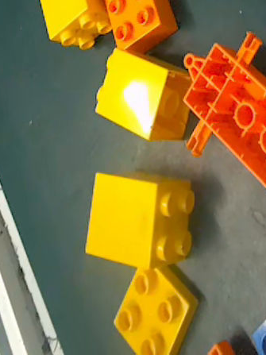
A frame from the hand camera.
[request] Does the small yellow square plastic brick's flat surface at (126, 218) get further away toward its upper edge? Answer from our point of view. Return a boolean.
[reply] false
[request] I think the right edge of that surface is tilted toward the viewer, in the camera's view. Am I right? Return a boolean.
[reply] true
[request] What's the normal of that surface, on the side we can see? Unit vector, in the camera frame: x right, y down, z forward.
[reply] (-0.58, 0.08, -0.81)
